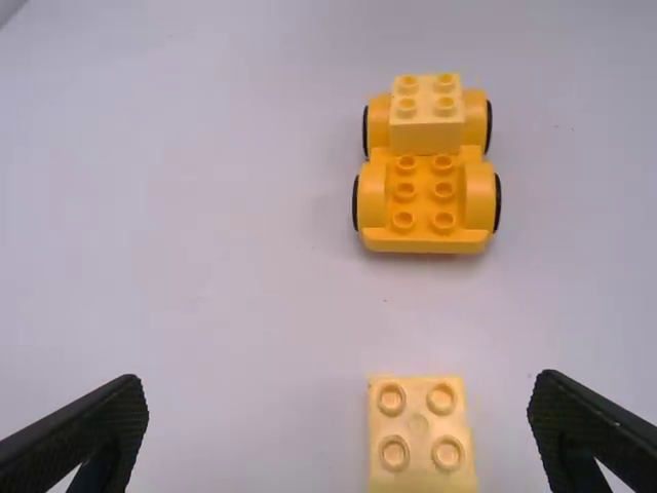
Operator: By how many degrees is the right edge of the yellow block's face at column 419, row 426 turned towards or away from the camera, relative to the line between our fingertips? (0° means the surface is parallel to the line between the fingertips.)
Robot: towards the camera by 8 deg
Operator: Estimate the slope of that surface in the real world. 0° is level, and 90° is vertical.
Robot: 2 deg
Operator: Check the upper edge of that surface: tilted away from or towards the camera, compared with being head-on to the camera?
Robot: away from the camera
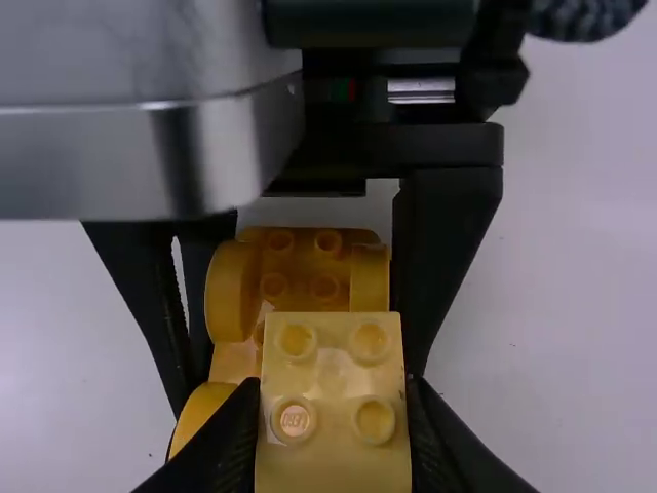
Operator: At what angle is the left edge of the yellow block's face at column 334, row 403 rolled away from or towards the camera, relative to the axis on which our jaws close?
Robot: away from the camera by 1 deg
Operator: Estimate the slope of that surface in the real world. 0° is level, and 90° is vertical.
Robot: 6 deg
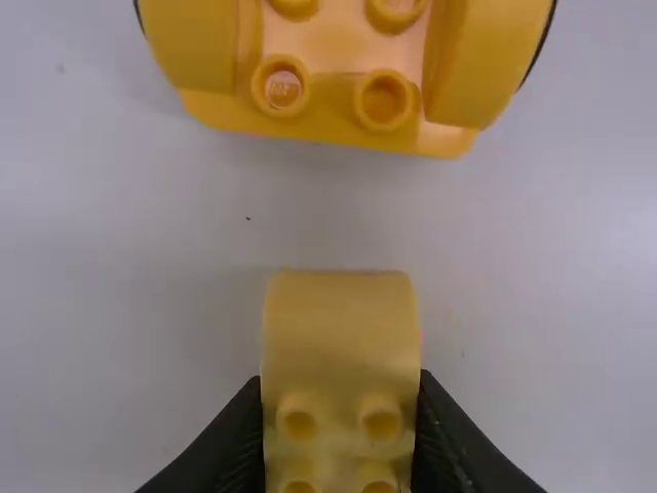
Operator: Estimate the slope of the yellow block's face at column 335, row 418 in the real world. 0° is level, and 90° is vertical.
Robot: 8 deg
